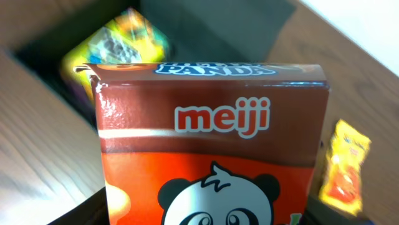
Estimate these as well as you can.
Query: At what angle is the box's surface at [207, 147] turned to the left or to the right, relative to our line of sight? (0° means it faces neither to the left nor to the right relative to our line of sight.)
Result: right by 7°
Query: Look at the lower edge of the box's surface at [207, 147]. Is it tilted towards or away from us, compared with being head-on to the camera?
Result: away
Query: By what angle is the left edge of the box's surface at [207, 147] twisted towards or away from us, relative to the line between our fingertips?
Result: towards by 4°
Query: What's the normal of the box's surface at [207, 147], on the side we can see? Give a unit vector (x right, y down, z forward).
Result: (0.07, 0.23, -0.97)
